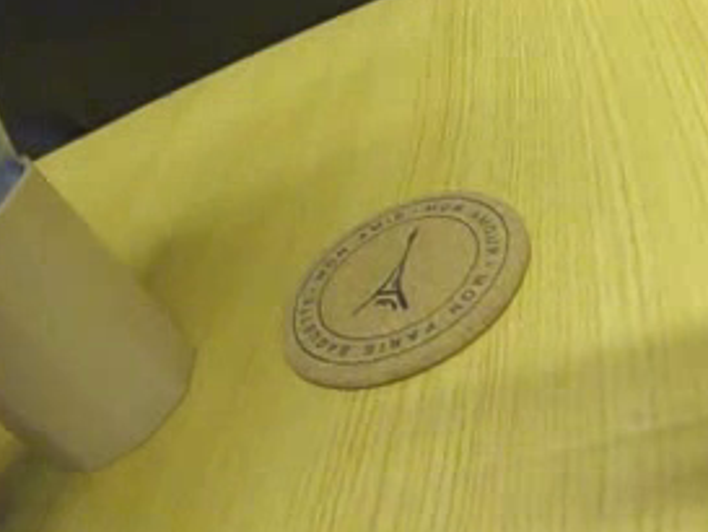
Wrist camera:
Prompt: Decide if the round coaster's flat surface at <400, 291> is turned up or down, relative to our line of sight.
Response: Up

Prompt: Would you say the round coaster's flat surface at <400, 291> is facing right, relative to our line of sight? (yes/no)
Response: No

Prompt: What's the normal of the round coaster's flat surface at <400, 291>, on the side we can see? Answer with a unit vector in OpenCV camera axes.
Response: (-0.51, -0.67, -0.53)

